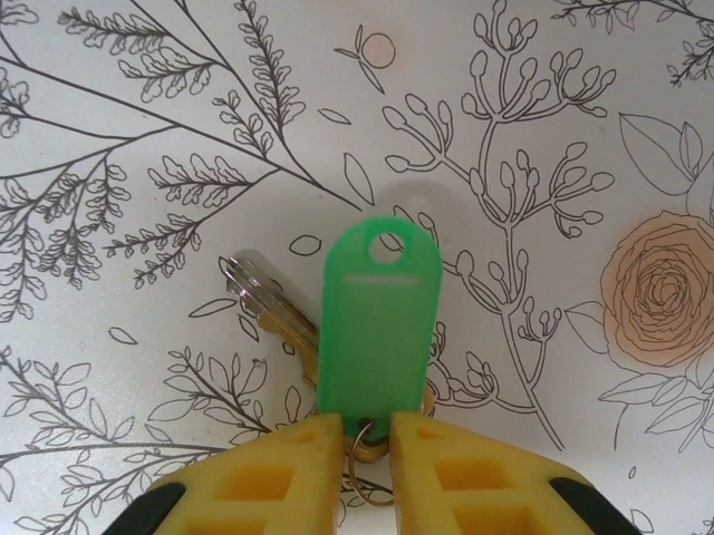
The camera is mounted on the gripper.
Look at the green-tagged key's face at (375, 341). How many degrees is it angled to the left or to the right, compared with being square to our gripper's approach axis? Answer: Right by 5°
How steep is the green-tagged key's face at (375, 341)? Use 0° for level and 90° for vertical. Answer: 11°
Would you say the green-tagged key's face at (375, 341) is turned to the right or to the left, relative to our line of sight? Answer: Right
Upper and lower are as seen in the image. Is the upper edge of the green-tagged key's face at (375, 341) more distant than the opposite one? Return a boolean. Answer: False
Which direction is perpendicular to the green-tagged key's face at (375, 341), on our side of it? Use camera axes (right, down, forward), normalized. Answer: x=0.09, y=0.29, z=-0.95
